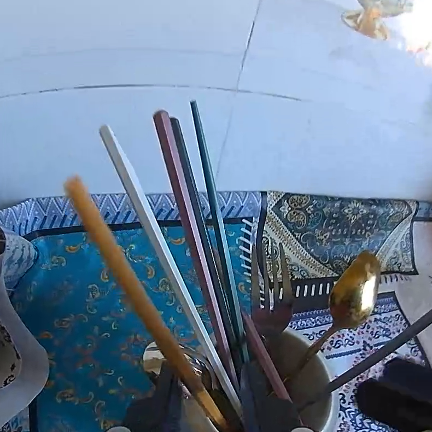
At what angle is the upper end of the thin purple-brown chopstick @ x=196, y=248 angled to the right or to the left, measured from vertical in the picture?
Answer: 15° to the left
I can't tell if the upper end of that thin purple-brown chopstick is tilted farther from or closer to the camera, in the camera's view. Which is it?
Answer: Closer to the camera
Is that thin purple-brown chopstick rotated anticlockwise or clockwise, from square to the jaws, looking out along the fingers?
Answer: Anticlockwise
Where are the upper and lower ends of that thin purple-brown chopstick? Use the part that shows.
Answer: x=158, y=111 and x=234, y=386
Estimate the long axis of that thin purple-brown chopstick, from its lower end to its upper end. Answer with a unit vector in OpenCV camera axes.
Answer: x=-0.24, y=-0.96, z=-0.17
